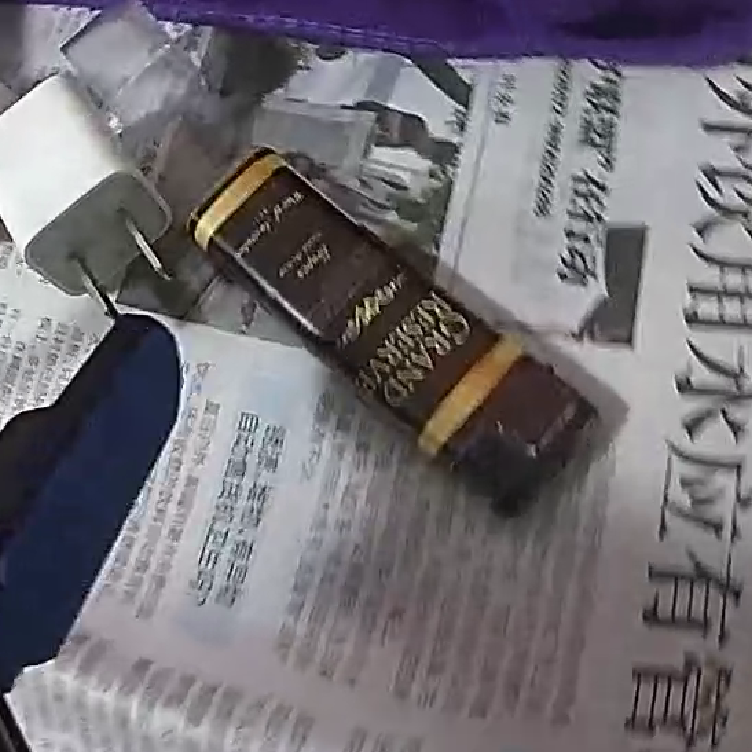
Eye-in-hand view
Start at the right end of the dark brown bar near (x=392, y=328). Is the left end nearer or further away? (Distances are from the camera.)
Further away.
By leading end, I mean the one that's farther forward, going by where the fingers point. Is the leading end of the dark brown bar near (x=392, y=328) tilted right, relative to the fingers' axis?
No.
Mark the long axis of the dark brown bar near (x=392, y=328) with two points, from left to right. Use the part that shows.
(x=225, y=177) and (x=566, y=470)
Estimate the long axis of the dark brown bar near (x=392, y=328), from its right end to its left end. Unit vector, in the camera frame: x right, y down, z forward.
(-0.71, -0.64, 0.30)
